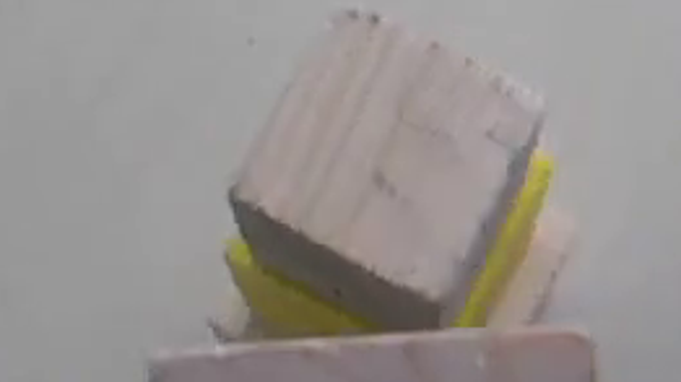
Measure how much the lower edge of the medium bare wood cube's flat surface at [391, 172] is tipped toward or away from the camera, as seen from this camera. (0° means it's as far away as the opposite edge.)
18° toward
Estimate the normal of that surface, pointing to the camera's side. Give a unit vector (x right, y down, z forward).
(-0.03, -0.29, -0.95)
